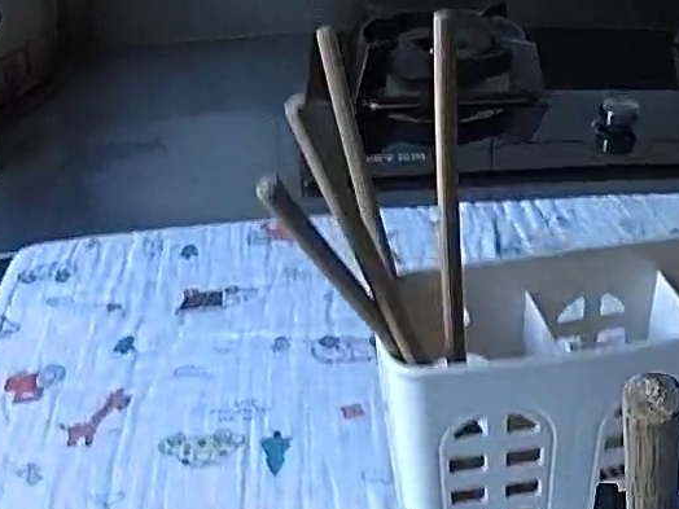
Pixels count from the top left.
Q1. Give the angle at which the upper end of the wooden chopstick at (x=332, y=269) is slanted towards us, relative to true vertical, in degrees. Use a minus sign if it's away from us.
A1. 19

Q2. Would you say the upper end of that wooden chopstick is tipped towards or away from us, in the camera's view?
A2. towards

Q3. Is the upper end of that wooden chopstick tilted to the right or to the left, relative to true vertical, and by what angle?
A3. 23 deg left

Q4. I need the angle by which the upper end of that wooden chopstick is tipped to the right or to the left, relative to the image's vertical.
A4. 38 deg left

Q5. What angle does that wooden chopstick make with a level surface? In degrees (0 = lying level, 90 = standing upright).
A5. 61 deg

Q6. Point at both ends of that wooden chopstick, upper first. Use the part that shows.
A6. (x=262, y=178) and (x=406, y=359)

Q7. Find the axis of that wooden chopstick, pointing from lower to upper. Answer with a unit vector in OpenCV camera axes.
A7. [-0.43, -0.55, -0.72]

